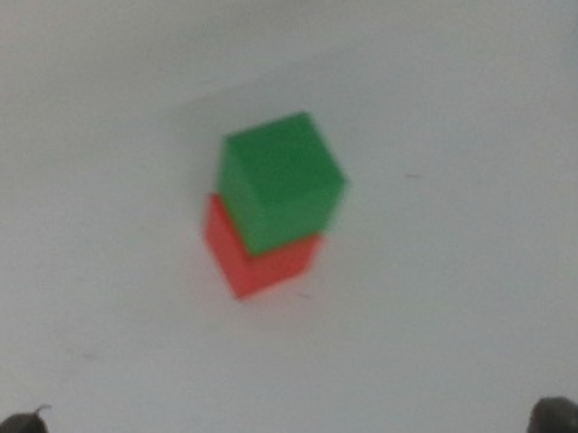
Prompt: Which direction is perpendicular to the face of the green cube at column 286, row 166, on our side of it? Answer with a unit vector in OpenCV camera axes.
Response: x=0.19, y=-0.44, z=-0.88

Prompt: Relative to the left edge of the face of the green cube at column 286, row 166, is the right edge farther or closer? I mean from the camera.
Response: Farther

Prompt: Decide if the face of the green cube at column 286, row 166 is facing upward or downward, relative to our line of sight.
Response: Up

